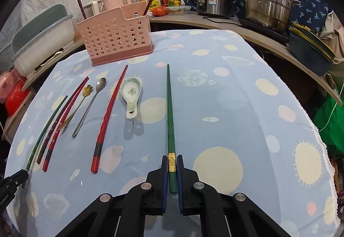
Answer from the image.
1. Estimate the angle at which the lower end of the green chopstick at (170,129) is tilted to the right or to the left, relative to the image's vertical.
To the right by 2°.
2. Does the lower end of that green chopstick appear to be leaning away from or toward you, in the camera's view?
Toward me.
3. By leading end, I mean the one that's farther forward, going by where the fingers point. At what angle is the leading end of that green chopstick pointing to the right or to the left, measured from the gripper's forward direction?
To the left by 3°.
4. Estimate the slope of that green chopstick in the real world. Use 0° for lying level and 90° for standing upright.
5°.
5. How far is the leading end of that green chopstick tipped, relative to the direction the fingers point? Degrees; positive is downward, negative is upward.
-35
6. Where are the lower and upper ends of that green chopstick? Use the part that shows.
(173,195) and (168,64)
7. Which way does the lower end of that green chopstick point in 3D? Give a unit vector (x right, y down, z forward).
x=0.04, y=0.72, z=-0.70
